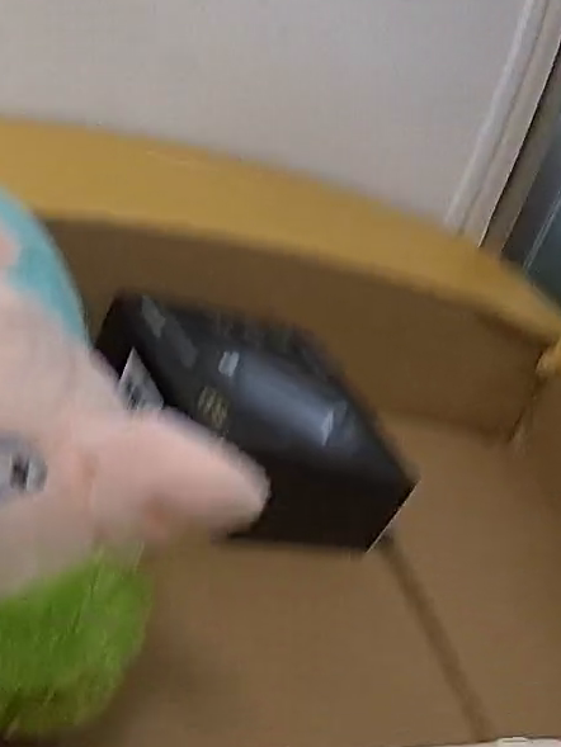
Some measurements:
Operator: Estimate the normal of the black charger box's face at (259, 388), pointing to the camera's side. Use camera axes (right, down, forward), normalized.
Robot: [0.45, -0.80, -0.41]
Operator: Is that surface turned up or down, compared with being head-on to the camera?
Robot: up
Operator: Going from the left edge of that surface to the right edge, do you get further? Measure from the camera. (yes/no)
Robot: yes
